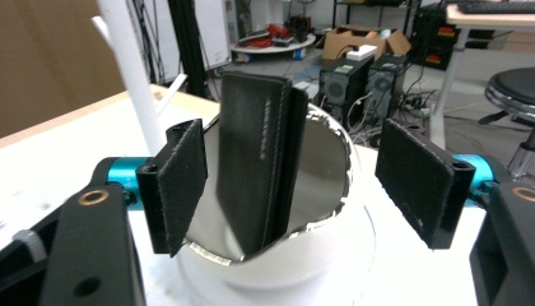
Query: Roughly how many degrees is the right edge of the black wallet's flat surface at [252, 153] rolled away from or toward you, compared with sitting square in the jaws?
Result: 62 degrees toward me
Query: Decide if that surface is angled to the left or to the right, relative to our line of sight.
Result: to the left
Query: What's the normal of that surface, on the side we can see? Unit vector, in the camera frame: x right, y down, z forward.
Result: x=-0.88, y=0.06, z=-0.47
